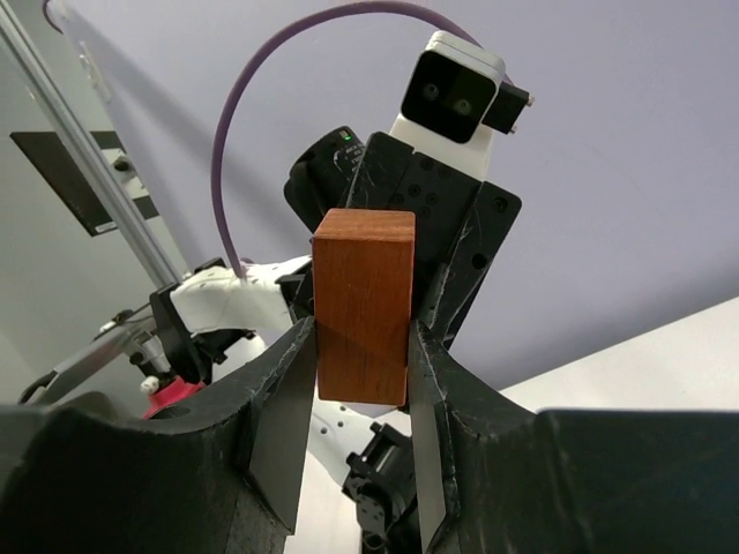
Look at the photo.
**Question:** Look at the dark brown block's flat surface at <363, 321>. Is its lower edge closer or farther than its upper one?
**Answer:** farther

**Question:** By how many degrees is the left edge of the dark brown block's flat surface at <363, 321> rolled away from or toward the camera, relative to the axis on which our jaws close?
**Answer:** 3° away from the camera

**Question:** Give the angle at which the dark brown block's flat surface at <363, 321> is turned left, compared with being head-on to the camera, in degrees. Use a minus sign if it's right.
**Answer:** 6

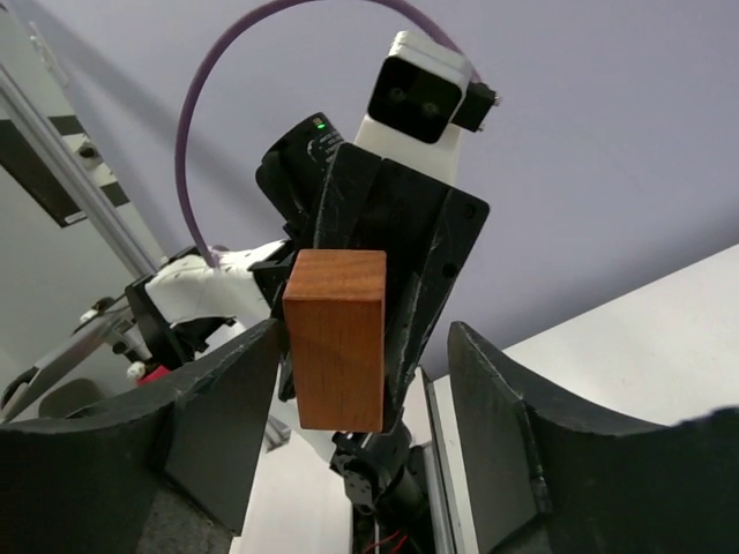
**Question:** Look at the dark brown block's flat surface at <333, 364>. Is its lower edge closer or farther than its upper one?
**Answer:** farther

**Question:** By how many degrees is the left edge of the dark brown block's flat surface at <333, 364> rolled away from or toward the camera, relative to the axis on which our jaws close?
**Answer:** 0°

